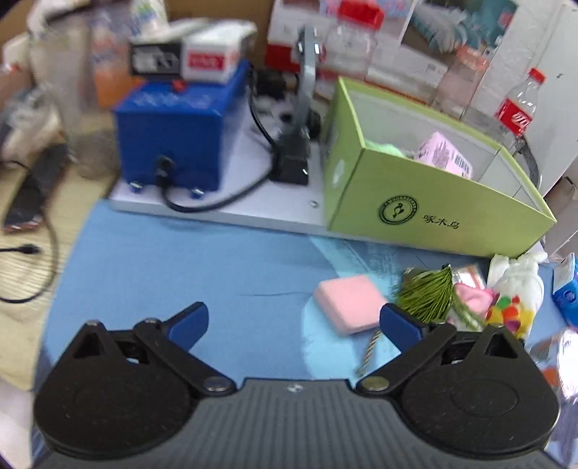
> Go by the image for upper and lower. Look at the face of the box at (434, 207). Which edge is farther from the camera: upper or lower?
the lower edge
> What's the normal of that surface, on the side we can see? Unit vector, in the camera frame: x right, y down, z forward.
(-0.03, 0.78, -0.63)
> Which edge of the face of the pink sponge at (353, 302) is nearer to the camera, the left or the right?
the left edge
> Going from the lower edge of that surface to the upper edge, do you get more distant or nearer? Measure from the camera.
more distant
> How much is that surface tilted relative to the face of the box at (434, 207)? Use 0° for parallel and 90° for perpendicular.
88 degrees
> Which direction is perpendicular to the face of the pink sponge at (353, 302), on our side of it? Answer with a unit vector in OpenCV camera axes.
(0.17, -0.59, -0.79)
